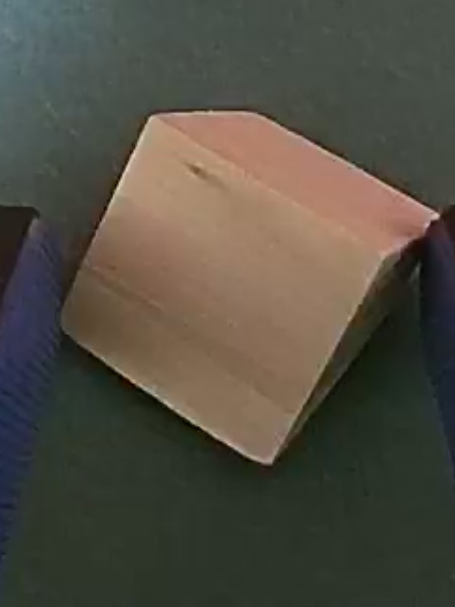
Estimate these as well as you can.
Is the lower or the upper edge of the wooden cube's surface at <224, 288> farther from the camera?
lower

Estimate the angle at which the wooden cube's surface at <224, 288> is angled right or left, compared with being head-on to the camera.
23 degrees left

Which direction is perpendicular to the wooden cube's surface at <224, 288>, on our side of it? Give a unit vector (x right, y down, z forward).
x=-0.36, y=0.34, z=-0.87

